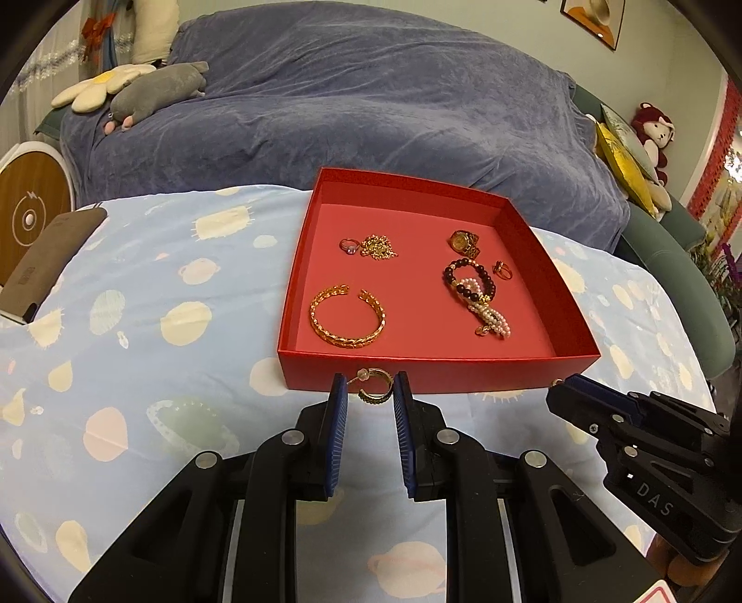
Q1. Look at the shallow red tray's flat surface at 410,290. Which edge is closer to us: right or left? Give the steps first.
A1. Normal (right, down, forward): [0.14, -0.64, -0.75]
Result: left

